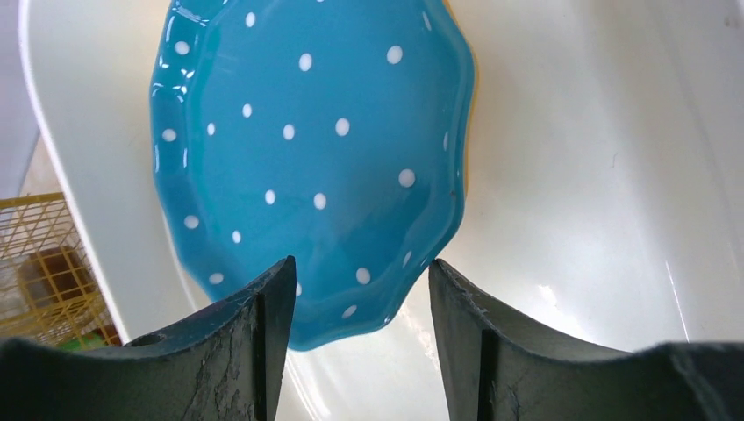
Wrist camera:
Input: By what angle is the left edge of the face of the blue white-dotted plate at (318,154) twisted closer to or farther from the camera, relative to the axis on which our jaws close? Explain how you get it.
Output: Normal (right, down, forward): [-0.49, 0.12, -0.86]
Line between the fingertips: [1.00, 0.01, 0.01]
Result: 30° farther
